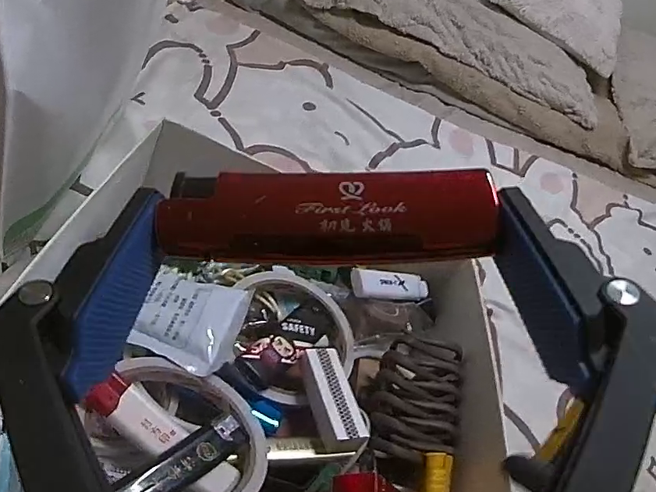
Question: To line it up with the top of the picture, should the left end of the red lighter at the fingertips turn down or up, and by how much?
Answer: 0°

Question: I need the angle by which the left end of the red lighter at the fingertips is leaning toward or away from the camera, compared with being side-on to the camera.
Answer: 0°

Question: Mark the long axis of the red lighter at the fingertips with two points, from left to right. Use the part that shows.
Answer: (157, 212) and (499, 214)

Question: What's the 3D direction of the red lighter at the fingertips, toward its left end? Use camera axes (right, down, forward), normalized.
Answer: x=-1.00, y=-0.01, z=0.01

